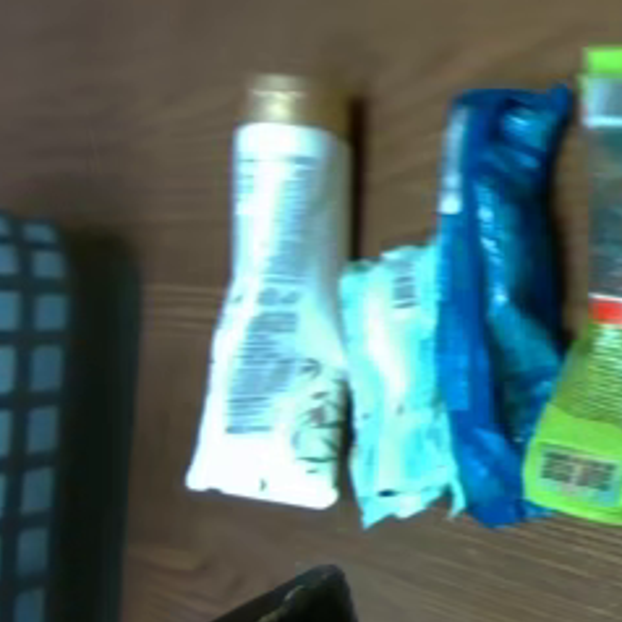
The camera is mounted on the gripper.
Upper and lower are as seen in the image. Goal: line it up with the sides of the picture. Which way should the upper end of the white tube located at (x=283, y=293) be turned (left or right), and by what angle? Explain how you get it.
Ends: upper (x=298, y=78); lower (x=269, y=509)
Result: Turn it 4 deg left
